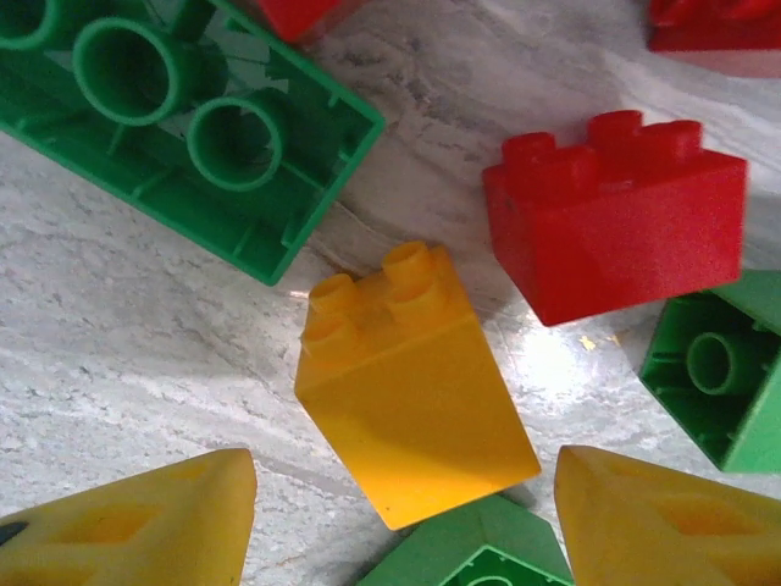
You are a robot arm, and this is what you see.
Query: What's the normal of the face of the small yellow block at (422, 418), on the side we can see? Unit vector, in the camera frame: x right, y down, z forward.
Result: [0.05, 0.44, -0.90]
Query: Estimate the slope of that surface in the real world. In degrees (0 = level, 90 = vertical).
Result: 1 degree
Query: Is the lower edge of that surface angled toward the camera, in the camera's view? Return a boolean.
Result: false
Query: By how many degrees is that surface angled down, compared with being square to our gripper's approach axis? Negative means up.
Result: 1
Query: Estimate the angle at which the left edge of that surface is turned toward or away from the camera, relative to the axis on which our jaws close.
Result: toward by 4 degrees
